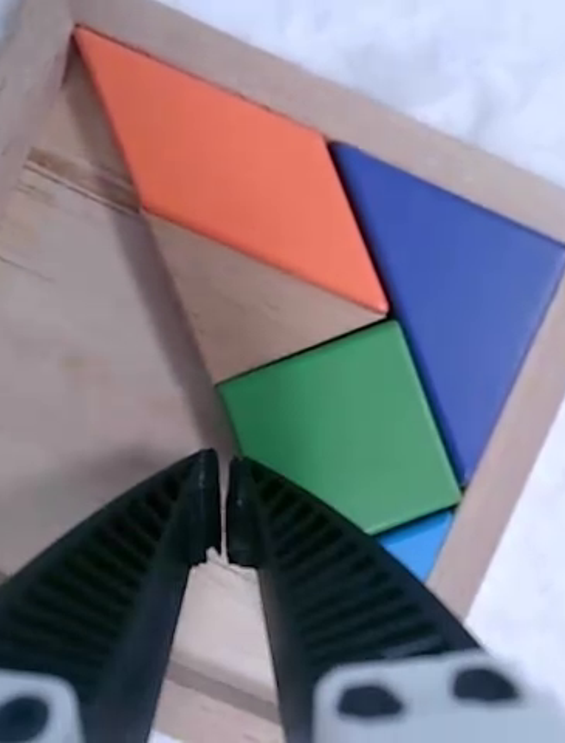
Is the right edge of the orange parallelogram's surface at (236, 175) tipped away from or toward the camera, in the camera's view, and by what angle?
away by 1 degree
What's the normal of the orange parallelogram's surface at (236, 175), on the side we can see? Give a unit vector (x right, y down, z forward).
[0.08, 0.04, -1.00]
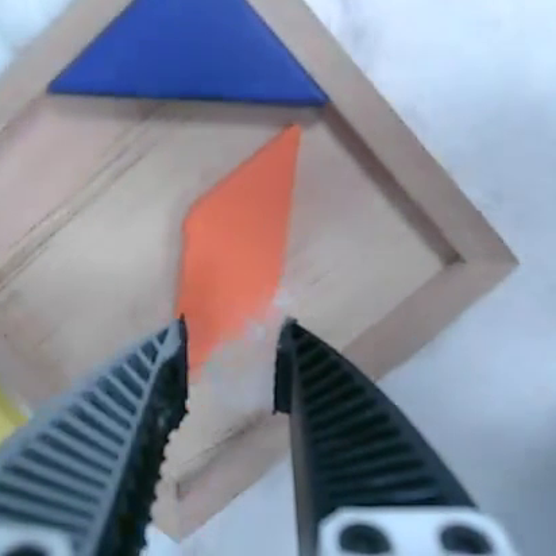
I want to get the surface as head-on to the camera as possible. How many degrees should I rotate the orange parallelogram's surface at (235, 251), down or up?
turn it up by 21 degrees
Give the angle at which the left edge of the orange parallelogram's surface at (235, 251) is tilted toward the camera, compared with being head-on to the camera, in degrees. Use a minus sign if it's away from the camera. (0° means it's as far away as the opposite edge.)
3
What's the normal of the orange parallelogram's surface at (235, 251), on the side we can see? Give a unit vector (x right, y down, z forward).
[0.11, 0.40, -0.91]
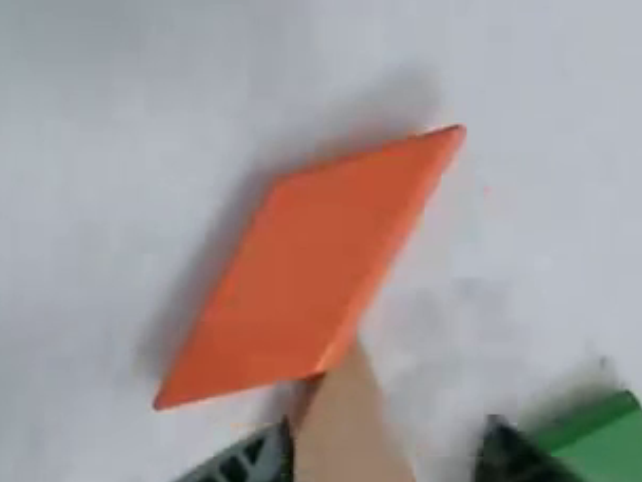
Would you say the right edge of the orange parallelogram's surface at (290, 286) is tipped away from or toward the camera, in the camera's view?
toward
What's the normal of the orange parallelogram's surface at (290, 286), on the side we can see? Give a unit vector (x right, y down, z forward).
[-0.60, -0.35, -0.72]
